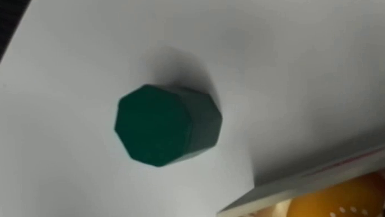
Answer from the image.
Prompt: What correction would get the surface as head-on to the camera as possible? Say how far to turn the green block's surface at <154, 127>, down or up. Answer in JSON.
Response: {"turn": "up", "degrees": 4}

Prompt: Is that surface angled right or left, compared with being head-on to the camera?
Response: left

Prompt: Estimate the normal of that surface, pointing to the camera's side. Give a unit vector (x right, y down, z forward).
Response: (-0.42, 0.01, -0.91)

